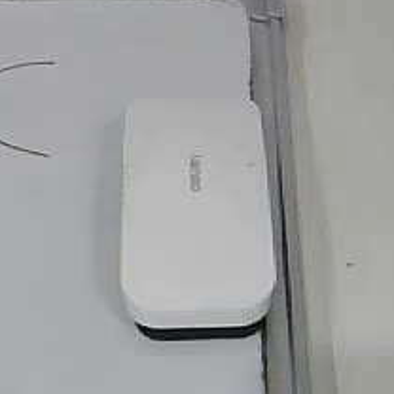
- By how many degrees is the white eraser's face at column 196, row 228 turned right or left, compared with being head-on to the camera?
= left by 1°
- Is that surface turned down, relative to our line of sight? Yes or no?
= no
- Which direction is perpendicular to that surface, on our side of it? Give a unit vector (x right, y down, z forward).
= [-0.01, -0.73, -0.68]
